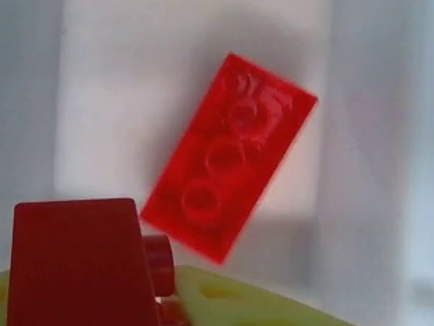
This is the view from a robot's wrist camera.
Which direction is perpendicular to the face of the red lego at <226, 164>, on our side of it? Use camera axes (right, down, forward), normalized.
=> x=0.02, y=0.18, z=-0.98
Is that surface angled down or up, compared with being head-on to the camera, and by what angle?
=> Down by 10 degrees
